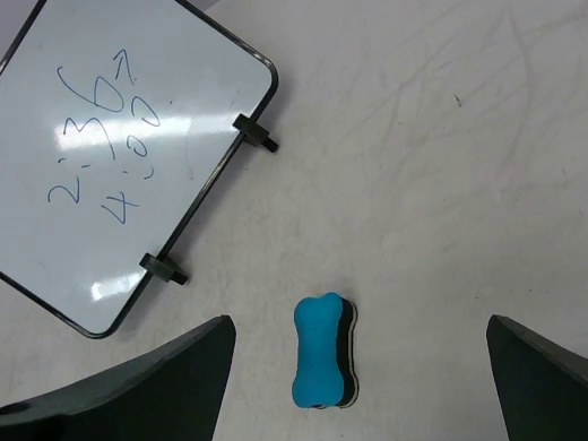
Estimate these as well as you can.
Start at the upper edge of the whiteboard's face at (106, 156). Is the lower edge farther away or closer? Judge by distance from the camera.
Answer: closer
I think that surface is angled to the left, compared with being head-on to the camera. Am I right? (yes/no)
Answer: yes
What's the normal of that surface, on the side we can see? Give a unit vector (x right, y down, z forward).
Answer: [-0.15, -0.07, -0.99]
